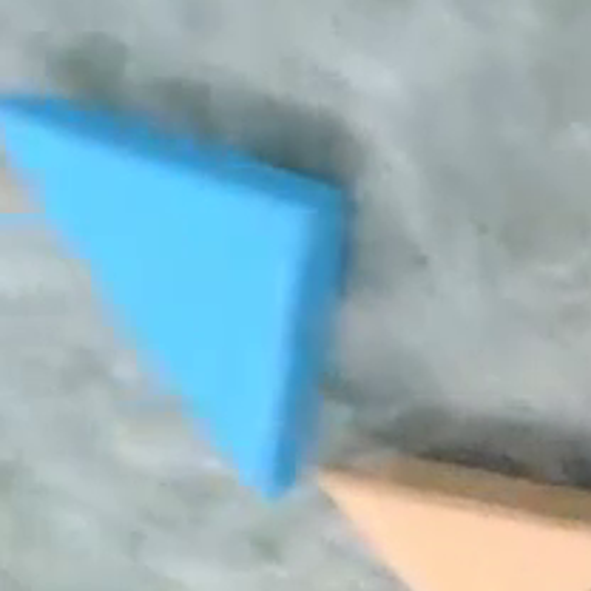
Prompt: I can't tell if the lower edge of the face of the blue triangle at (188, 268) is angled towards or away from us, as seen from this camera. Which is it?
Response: Away from us.

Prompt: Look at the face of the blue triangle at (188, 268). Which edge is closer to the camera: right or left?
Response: The right edge.

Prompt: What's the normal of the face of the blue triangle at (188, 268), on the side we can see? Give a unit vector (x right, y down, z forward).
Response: [-0.52, 0.27, -0.81]

